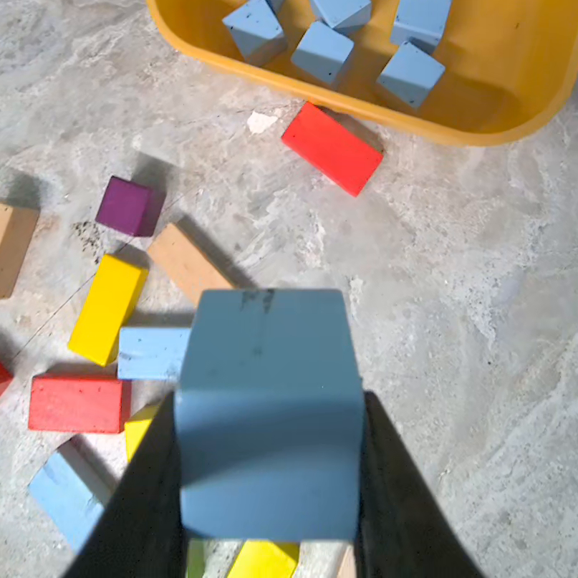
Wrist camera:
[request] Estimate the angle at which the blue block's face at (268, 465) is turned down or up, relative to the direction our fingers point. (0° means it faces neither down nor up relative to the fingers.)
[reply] up by 23 degrees
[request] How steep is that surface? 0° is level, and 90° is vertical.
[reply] 17 degrees
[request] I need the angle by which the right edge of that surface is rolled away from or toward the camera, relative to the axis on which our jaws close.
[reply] toward the camera by 1 degree
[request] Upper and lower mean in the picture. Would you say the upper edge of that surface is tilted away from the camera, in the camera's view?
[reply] no
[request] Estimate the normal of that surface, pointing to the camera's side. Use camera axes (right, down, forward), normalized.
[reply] x=0.04, y=0.33, z=-0.94
